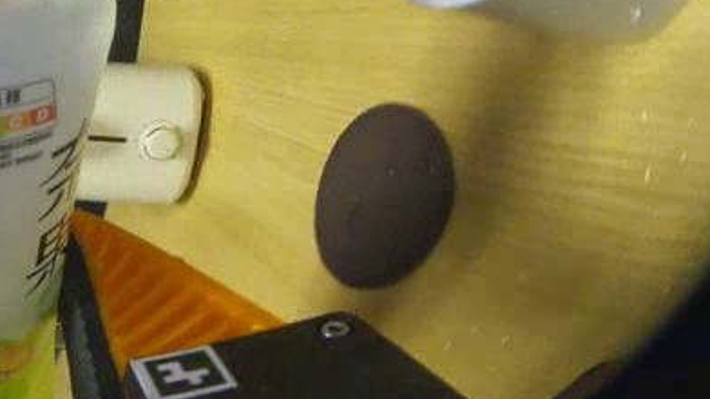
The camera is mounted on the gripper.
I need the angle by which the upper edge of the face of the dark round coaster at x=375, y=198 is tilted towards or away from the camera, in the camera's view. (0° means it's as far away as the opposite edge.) 0°.
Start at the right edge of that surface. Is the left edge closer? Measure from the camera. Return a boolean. False
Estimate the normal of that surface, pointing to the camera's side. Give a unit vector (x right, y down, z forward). (-0.78, -0.01, -0.62)
